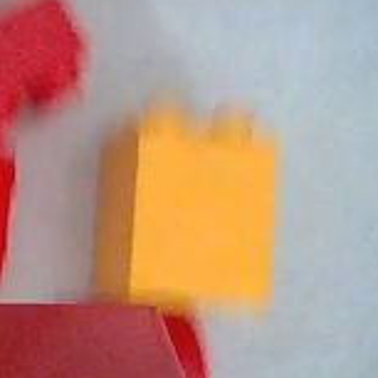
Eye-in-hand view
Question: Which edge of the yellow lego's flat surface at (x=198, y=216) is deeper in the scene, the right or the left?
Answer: Right.

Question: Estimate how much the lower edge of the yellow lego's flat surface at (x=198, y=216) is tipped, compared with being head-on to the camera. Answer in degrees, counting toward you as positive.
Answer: 3

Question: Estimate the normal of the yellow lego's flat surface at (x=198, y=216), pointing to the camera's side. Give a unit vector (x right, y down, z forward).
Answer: (0.32, -0.07, -0.94)

